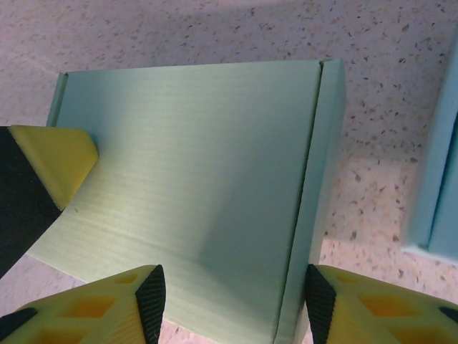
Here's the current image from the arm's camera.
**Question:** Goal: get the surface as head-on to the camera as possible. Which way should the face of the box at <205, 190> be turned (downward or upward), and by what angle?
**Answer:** turn it 5° downward

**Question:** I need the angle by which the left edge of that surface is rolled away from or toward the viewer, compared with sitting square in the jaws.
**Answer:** 24° away from the viewer

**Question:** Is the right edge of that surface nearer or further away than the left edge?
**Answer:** nearer

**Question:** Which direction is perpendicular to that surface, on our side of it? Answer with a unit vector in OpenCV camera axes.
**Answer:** (-0.43, -0.14, -0.89)

